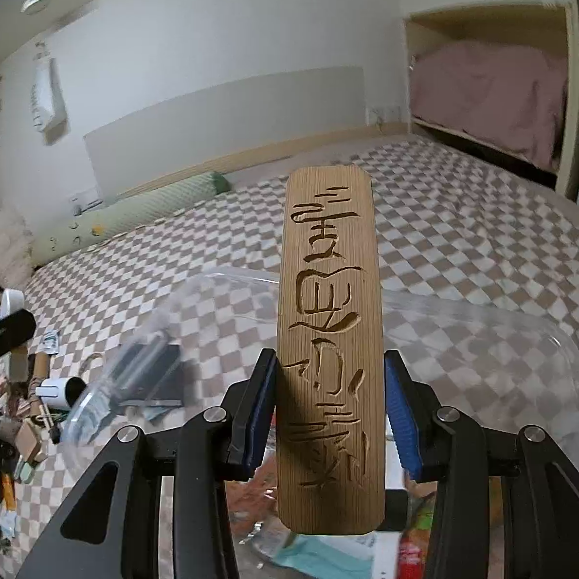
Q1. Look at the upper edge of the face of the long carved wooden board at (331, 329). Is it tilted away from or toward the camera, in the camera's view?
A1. Away

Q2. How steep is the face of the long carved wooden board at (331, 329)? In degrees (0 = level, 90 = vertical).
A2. 26°

